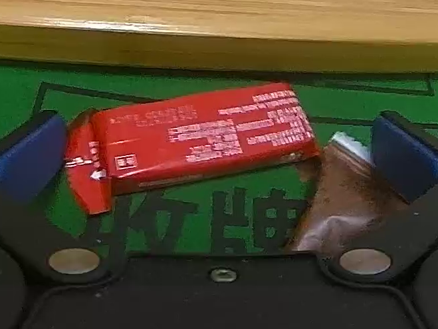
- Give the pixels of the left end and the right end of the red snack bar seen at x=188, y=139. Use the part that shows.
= x=64, y=158 and x=311, y=114
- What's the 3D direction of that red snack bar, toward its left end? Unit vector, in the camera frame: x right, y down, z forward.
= (-0.96, 0.20, -0.17)
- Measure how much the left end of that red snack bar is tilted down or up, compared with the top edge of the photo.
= 10 degrees down
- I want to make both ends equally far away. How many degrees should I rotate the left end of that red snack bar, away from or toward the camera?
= turn it 8 degrees away from the camera
